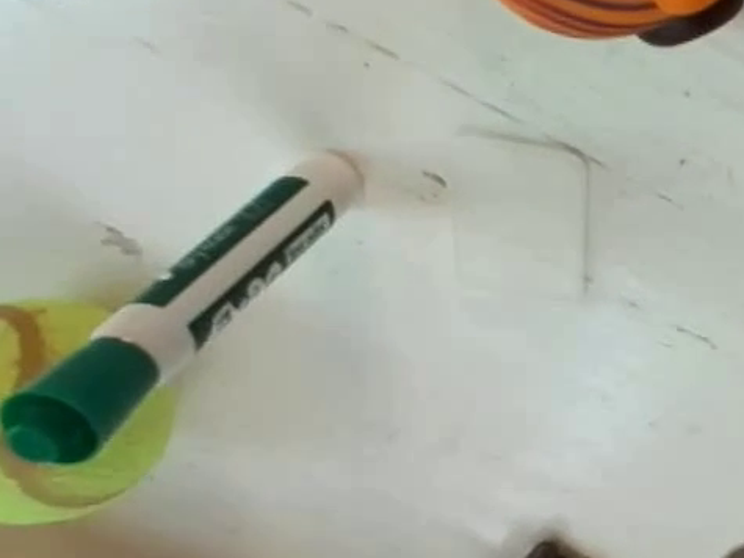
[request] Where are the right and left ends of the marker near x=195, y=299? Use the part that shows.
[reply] x=349, y=162 and x=18, y=456
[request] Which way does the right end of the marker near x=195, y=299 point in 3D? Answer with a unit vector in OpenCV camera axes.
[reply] (0.40, -0.51, 0.76)
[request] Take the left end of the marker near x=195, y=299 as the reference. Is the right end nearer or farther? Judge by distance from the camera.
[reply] farther
